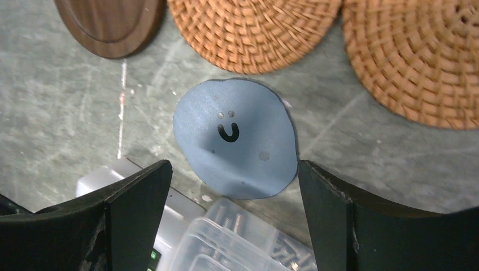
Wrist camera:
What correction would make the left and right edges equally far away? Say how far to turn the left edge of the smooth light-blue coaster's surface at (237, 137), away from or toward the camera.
turn it toward the camera by 22°
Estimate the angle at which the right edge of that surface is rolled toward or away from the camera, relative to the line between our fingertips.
toward by 19°
